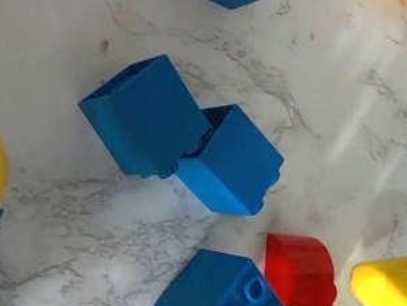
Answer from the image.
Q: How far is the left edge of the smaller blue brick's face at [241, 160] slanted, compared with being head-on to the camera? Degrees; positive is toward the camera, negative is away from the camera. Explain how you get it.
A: Normal (right, down, forward): (0.57, -0.03, -0.82)
Result: 38
